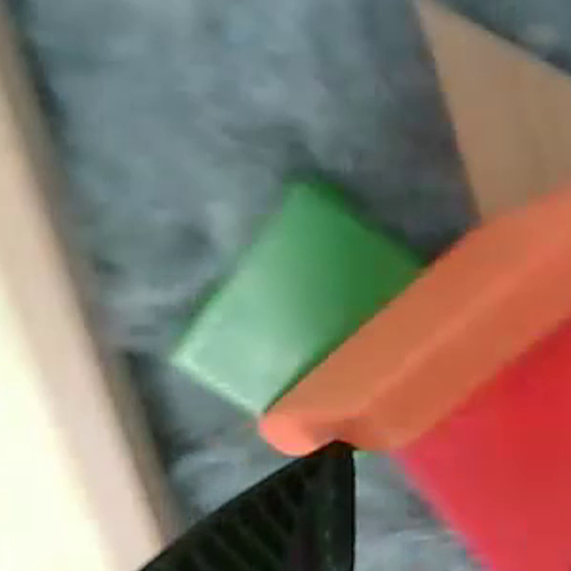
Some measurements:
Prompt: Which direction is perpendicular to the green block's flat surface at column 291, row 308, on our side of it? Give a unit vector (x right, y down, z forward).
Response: (-0.18, 0.33, -0.93)

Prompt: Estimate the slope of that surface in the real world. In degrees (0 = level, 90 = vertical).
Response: 2 degrees

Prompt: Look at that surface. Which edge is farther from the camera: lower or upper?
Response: Lower

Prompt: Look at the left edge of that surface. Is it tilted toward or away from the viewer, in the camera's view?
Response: Away

